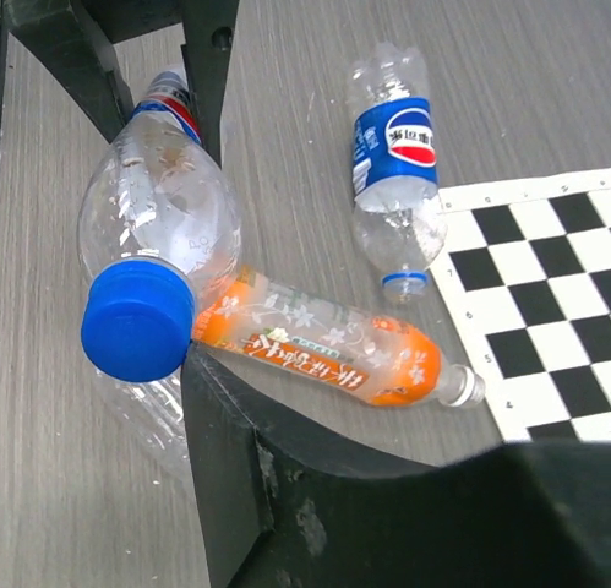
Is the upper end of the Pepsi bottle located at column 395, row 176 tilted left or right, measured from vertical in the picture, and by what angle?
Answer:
4° left
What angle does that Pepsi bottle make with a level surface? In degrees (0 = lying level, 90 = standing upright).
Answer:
6°
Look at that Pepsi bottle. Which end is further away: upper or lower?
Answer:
the upper end
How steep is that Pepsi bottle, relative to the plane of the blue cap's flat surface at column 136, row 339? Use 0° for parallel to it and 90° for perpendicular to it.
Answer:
44°
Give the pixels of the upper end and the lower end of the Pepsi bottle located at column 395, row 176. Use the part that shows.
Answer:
column 386, row 42 and column 403, row 302
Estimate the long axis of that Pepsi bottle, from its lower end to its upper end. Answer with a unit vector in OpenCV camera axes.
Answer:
(-0.01, -0.96, 0.28)
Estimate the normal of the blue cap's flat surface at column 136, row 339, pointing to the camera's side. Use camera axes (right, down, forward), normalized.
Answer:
(0.19, 0.46, -0.87)
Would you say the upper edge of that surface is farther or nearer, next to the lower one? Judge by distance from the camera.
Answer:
nearer
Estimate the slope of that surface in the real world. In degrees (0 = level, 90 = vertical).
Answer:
50°
